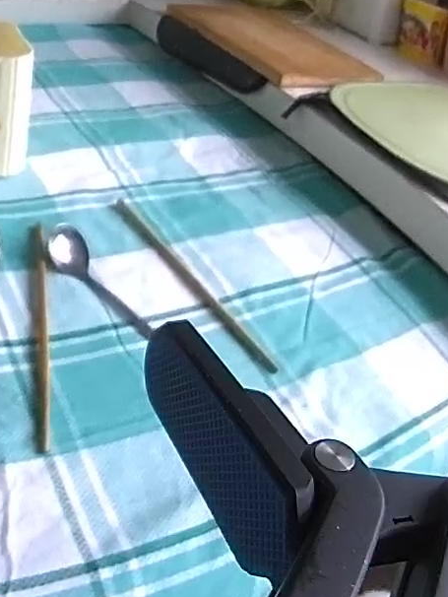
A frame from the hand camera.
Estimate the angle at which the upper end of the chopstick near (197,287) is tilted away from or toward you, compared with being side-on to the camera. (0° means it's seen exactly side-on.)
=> 33° away from me.
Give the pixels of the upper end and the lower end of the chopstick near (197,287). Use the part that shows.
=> (117,201) and (274,374)
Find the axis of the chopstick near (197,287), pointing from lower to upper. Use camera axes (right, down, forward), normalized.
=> (-0.61, -0.63, 0.48)
